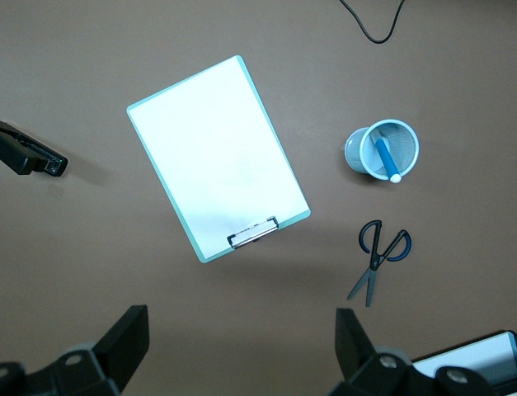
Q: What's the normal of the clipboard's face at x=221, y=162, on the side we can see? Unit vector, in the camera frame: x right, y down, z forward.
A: x=-0.02, y=0.10, z=-1.00
